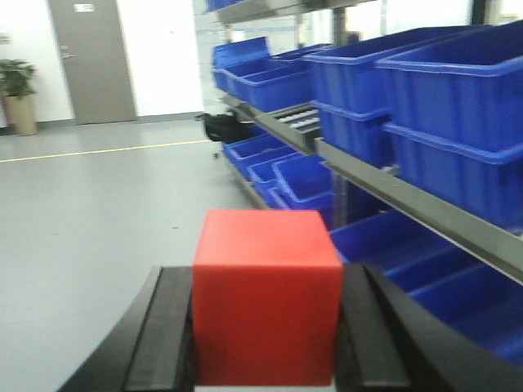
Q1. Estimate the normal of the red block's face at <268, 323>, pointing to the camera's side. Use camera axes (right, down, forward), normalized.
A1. (0.03, 0.43, -0.90)

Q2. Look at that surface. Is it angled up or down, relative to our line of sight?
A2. down

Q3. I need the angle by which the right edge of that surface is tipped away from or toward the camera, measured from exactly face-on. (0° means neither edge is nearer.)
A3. away by 4 degrees

